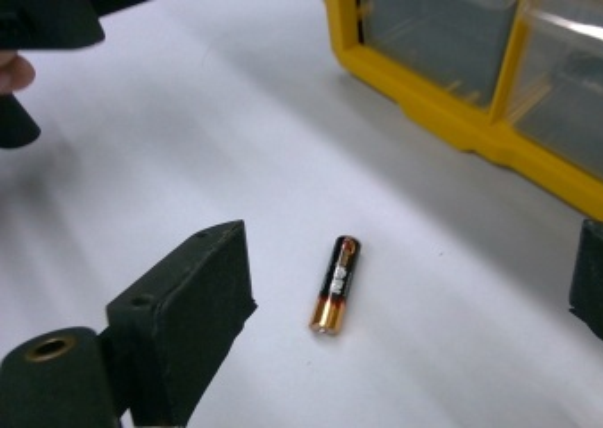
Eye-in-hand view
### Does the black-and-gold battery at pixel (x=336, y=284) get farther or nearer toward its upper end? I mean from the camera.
farther

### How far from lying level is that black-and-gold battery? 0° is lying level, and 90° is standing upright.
3°

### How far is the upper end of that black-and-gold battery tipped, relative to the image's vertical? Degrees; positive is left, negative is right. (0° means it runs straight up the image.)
-15

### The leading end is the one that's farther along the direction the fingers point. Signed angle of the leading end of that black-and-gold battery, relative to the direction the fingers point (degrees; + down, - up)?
-40

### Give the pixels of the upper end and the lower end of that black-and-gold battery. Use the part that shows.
(x=349, y=236) and (x=323, y=334)

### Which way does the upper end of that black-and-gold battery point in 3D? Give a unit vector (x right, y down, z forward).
x=0.29, y=-0.84, z=0.47

